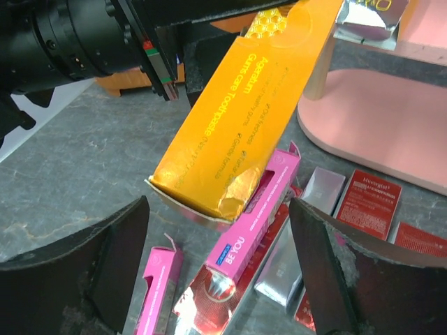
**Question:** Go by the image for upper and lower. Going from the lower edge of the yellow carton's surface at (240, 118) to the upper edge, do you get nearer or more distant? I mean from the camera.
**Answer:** More distant.

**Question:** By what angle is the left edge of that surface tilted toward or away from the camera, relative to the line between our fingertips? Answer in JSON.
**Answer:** {"direction": "toward", "degrees": 1}

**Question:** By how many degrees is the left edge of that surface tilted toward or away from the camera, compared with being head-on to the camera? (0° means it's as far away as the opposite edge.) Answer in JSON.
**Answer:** {"direction": "toward", "degrees": 5}

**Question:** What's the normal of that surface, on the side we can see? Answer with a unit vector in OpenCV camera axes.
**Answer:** (0.02, -0.32, -0.95)

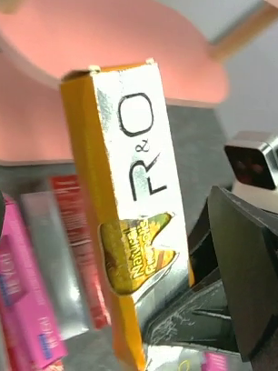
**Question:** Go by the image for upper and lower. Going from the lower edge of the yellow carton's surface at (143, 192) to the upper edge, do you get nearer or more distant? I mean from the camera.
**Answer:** Nearer.

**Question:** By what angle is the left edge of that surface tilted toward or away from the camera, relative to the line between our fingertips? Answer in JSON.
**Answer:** {"direction": "toward", "degrees": 29}

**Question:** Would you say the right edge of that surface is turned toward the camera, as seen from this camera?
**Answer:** No.

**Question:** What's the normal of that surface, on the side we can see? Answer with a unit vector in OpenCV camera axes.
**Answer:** (0.55, 0.20, -0.81)

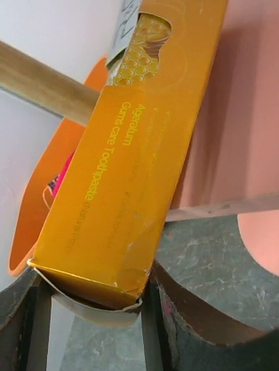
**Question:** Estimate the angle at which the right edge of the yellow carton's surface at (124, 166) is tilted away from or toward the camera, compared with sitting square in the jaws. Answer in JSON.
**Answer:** {"direction": "toward", "degrees": 1}

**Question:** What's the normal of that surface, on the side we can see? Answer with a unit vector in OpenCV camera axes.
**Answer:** (0.07, -0.48, -0.87)

